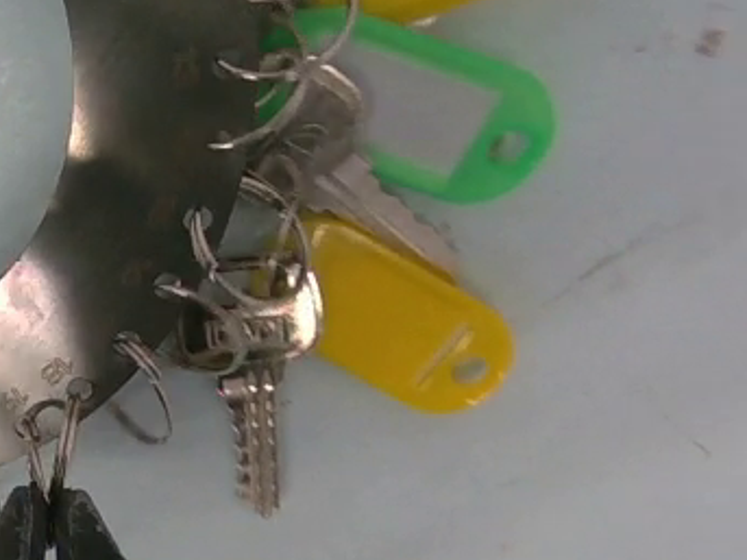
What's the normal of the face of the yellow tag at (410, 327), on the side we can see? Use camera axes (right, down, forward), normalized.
[0.27, 0.35, -0.90]
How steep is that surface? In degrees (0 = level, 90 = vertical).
5 degrees.
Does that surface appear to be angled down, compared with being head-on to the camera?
Yes.
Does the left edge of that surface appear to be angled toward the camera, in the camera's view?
Yes.
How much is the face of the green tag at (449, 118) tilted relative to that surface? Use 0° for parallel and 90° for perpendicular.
2 degrees.
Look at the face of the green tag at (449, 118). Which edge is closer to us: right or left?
The left edge.
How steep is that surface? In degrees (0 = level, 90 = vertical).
5 degrees.
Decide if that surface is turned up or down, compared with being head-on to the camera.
Down.
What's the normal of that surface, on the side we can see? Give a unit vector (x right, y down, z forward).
[0.24, 0.33, -0.91]
